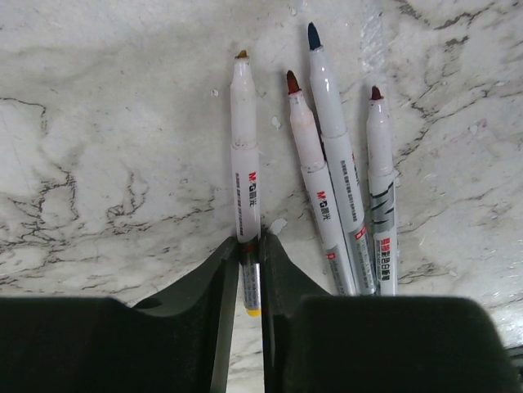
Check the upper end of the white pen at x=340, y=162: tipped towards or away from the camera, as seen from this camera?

towards

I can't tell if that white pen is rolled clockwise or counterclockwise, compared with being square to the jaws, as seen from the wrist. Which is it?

counterclockwise

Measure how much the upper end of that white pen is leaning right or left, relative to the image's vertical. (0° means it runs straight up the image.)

left by 12 deg

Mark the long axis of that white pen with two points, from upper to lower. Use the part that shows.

x=310, y=23 and x=367, y=295

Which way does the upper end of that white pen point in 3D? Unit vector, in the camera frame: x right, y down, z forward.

[-0.31, -0.79, -0.54]

